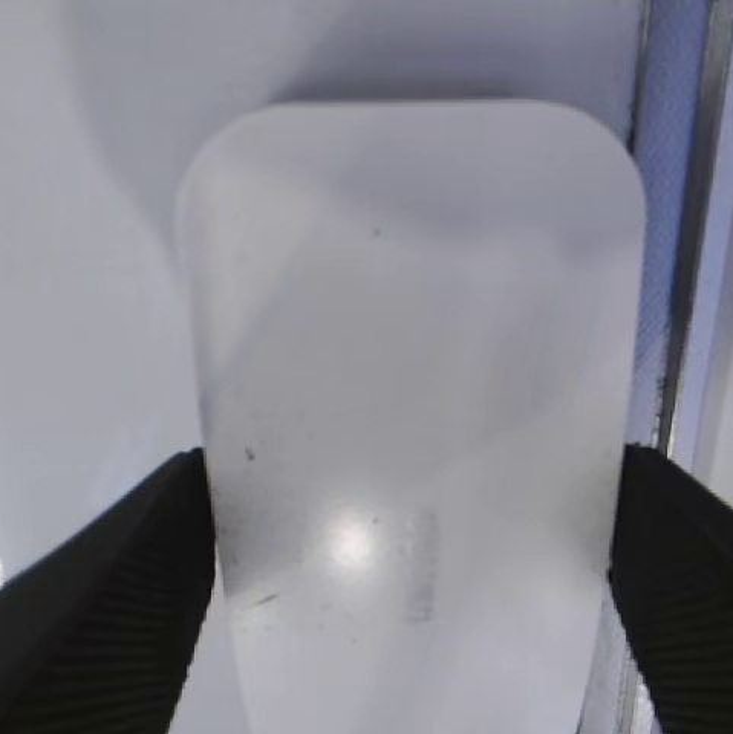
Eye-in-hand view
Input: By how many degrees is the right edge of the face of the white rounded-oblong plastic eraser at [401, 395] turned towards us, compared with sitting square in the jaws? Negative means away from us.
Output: -1
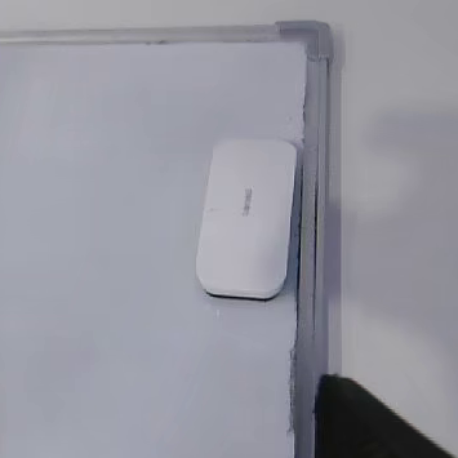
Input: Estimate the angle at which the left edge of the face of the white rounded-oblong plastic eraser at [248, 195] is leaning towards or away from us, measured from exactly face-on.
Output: 0 degrees
